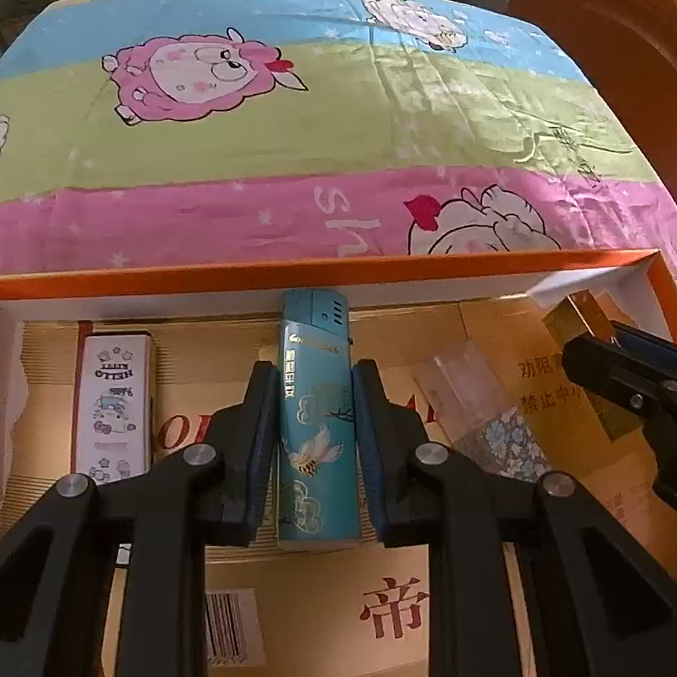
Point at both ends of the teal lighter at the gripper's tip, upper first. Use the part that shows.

(315, 289) and (316, 547)

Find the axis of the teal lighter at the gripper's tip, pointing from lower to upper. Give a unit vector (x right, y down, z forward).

(-0.03, -0.90, 0.44)

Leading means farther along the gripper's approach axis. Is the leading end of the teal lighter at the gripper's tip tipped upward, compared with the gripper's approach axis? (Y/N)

Y

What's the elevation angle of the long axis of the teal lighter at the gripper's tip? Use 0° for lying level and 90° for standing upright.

4 degrees

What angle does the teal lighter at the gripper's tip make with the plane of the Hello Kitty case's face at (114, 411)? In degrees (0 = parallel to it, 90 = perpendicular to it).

0 degrees

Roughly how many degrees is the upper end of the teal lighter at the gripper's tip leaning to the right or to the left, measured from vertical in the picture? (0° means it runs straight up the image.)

0 degrees

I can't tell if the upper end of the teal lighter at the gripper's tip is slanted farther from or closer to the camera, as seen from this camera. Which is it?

farther

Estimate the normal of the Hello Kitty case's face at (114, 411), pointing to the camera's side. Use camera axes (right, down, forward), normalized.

(0.17, -0.43, -0.88)

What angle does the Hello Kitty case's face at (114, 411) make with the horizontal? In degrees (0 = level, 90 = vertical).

3 degrees

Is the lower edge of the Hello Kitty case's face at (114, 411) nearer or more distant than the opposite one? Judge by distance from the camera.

nearer

